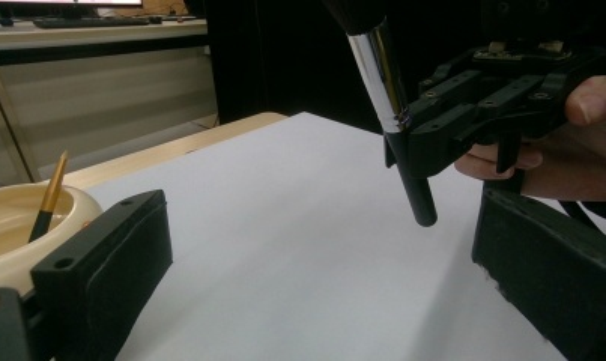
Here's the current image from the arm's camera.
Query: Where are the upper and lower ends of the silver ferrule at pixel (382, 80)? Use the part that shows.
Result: (365, 27) and (399, 131)
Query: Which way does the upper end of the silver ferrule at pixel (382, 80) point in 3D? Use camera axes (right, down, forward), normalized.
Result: x=-0.42, y=-0.62, z=-0.66
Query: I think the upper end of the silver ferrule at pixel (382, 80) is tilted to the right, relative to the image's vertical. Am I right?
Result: No.
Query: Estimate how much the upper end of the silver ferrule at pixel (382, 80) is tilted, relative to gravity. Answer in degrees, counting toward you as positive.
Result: 24
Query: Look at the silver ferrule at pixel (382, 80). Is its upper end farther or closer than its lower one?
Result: Closer.
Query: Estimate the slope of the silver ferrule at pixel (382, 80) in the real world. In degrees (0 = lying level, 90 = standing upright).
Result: 58°.
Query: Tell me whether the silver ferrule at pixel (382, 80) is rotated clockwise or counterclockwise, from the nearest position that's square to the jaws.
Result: Counterclockwise.
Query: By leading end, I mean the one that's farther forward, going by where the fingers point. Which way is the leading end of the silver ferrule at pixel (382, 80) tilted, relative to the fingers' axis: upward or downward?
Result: Downward.
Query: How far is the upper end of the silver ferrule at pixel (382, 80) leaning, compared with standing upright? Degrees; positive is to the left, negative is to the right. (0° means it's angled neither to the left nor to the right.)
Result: 25
